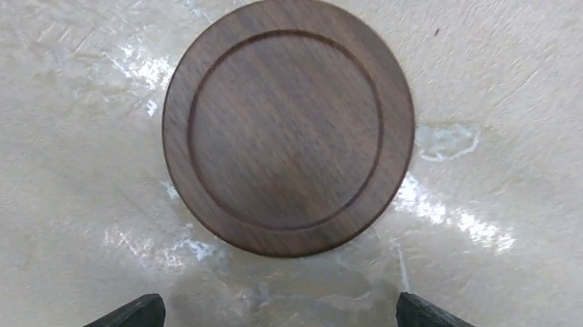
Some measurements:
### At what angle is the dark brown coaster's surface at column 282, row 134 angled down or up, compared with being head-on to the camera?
Up by 9°

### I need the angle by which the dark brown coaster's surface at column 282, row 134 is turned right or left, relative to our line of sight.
Left by 5°

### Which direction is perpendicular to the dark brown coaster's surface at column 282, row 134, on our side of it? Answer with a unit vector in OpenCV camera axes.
x=-0.06, y=-0.08, z=-0.99

